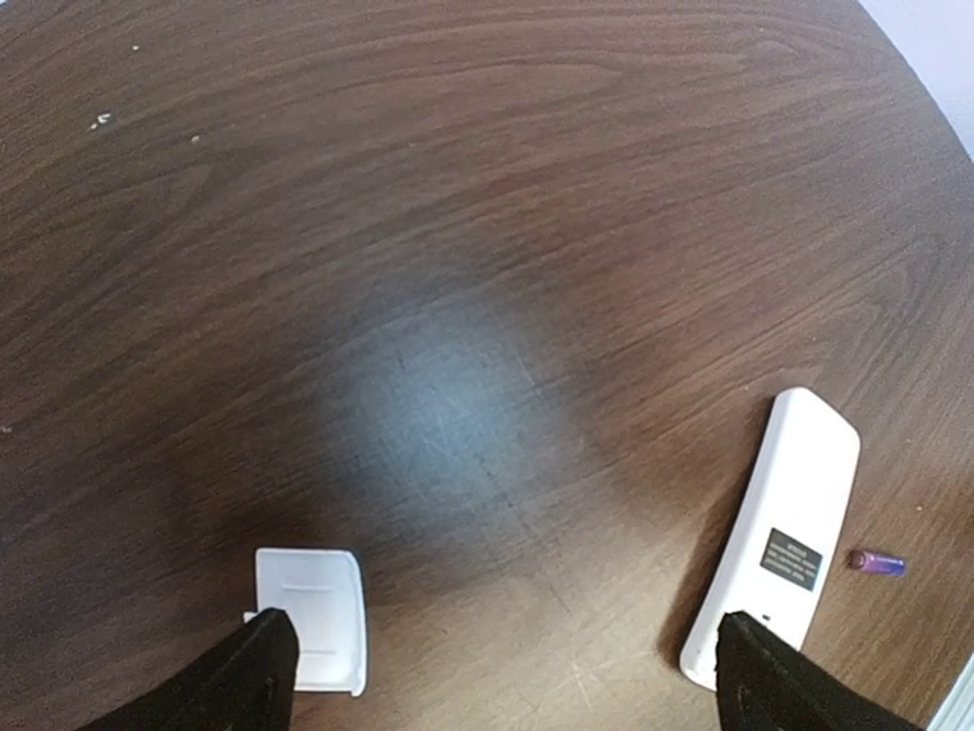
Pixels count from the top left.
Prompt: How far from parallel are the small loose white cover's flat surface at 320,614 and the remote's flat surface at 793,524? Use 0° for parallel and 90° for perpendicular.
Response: 5 deg.

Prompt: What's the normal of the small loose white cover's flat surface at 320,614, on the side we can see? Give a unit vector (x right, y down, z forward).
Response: (0.15, -0.27, -0.95)

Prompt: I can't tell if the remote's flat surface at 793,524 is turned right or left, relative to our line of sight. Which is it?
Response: Right.

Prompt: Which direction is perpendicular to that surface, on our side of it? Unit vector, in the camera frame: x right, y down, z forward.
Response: (0.23, -0.25, -0.94)

